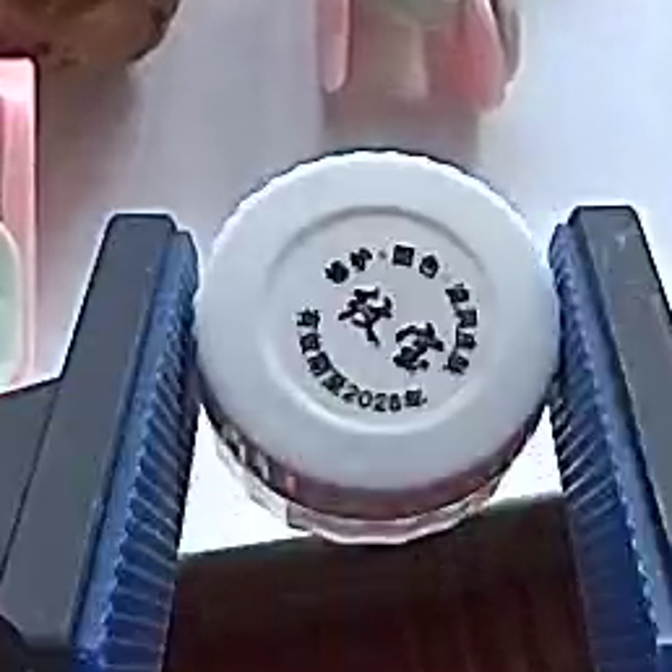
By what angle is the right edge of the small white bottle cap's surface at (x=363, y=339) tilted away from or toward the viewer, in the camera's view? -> Away from the viewer by 3 deg.
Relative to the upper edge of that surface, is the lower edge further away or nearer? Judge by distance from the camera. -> Nearer.
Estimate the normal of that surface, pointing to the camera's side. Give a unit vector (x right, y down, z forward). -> [0.03, -0.30, -0.95]
